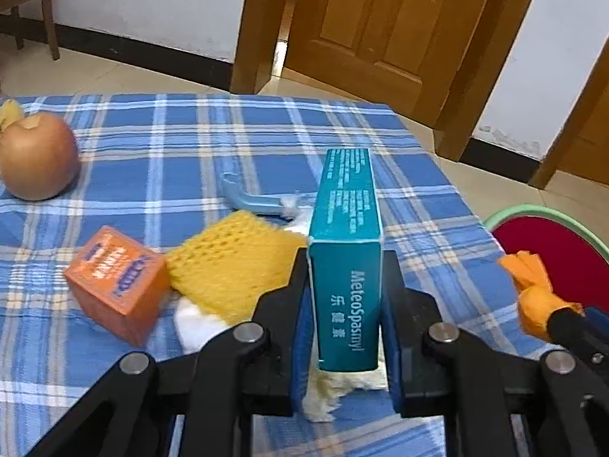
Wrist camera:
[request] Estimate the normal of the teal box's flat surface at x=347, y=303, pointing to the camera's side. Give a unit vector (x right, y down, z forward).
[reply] (-0.12, 0.42, -0.90)
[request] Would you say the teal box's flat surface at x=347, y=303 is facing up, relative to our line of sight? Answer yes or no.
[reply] no
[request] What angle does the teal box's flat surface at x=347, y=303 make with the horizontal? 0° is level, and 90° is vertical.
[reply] 70°
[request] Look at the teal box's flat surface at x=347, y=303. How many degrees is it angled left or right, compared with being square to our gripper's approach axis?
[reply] left by 1°
